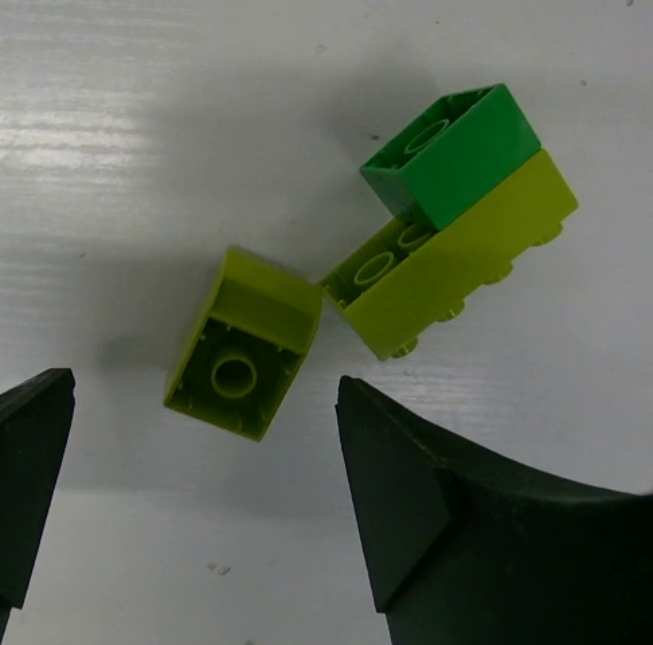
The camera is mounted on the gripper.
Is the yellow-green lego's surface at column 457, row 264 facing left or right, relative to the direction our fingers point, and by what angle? 4° right
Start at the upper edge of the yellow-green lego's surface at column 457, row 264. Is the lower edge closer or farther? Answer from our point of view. farther
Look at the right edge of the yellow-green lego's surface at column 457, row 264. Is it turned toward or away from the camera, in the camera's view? away
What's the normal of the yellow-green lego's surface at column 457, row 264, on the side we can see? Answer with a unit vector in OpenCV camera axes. (0.23, 0.30, -0.93)
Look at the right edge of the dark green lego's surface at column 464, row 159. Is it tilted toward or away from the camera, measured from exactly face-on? away
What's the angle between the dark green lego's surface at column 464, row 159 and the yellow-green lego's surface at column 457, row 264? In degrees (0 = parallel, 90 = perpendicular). 1°
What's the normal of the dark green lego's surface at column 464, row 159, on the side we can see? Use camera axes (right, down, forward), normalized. (0.23, 0.29, -0.93)
